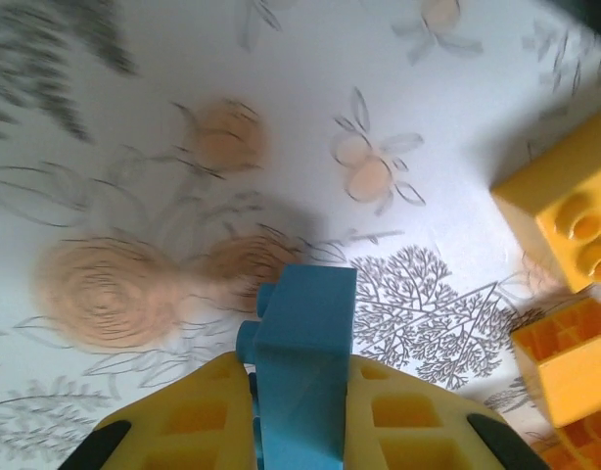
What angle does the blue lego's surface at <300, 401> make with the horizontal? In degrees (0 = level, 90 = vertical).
12°.
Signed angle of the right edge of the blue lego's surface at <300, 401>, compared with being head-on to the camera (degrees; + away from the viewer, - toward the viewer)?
-6
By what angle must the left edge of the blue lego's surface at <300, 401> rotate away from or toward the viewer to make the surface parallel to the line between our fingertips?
Turn it 5° toward the viewer.
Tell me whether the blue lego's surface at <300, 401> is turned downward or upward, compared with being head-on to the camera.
Downward.
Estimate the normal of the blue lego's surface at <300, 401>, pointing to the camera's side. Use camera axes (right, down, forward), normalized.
[-0.06, 0.38, -0.92]
